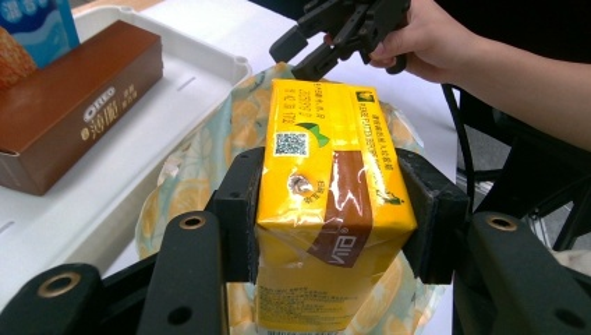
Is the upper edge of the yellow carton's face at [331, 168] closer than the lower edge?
nope
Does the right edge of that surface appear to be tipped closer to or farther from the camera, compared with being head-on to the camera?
farther
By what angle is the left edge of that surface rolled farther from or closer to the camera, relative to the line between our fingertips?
4° closer
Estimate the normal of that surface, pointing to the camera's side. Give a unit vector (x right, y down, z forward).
(0.08, -0.63, -0.77)
